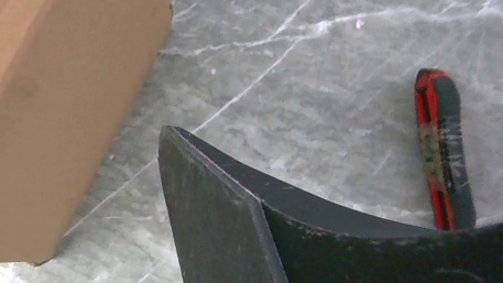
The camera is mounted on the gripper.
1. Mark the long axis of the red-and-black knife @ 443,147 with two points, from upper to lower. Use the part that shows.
433,68 and 454,231
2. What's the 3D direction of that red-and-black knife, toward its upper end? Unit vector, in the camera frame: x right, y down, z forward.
(-0.04, -1.00, 0.01)
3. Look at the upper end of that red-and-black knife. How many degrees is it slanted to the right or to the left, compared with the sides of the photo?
left by 7°
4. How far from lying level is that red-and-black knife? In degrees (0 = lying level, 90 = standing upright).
7°
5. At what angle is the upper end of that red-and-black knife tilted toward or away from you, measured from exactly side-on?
0°
